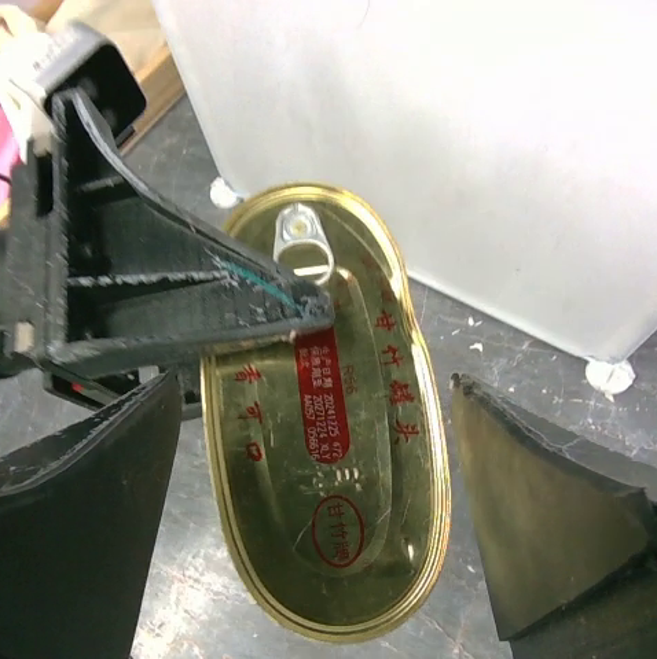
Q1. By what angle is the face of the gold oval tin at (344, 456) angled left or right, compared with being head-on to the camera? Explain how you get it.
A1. Normal (right, down, forward): (-0.06, -0.36, -0.93)
Result: left by 2°

